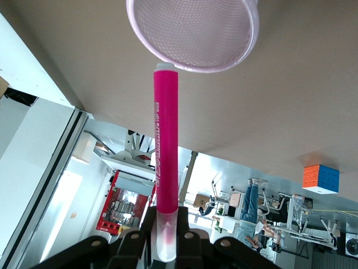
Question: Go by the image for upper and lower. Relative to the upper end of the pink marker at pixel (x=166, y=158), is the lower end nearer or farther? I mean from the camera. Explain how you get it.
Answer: Ends: lower (x=168, y=261); upper (x=165, y=63)
Axis, upper to lower (right, down, forward): (0.01, 0.99, 0.10)
Result: Farther.

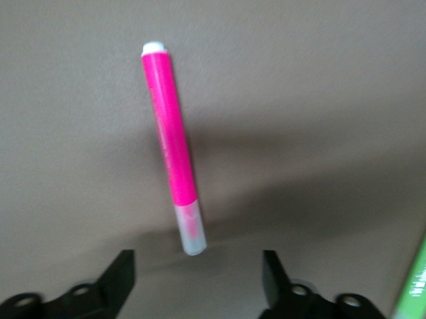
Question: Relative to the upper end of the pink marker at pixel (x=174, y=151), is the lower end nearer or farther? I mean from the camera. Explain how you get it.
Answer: Ends: lower (x=196, y=254); upper (x=151, y=42)
Axis, upper to lower (right, down, forward): (0.17, 0.96, 0.23)
Result: Farther.

